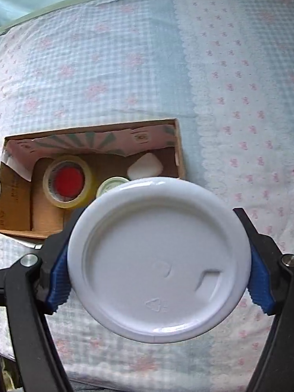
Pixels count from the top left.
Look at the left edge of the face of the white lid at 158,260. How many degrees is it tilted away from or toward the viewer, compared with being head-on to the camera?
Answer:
3 degrees away
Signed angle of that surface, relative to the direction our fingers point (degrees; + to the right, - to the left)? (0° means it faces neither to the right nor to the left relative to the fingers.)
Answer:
-4
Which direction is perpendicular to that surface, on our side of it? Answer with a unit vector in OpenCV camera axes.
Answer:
x=-0.10, y=0.01, z=-0.99
